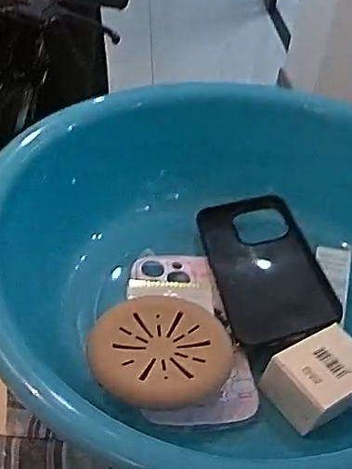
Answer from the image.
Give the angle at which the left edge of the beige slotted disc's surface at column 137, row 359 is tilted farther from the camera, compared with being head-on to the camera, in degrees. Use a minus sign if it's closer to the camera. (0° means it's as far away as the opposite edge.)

-5

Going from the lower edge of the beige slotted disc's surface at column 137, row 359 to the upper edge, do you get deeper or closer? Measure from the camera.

deeper

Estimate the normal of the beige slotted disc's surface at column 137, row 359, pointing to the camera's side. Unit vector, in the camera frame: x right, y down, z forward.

x=0.12, y=-0.64, z=-0.76

